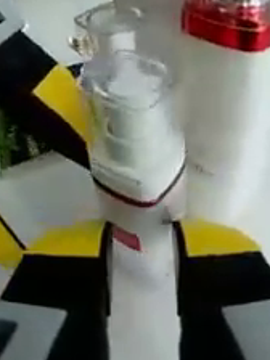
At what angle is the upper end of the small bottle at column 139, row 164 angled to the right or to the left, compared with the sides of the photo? to the left by 4°
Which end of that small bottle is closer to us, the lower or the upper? the upper end
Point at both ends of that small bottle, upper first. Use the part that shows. column 131, row 50 and column 148, row 277
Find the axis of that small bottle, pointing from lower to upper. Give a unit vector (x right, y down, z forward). (-0.06, -0.69, -0.72)
